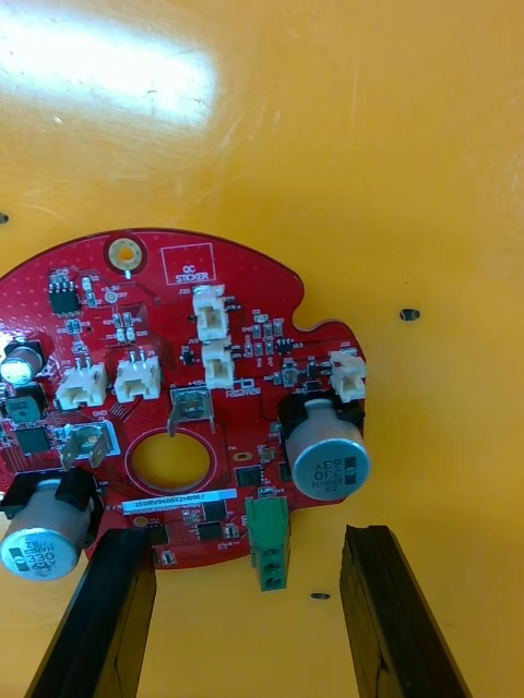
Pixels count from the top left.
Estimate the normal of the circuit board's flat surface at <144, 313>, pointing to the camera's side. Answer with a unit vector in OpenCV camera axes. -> (0.11, 0.44, -0.89)
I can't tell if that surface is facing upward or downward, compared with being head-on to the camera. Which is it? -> downward
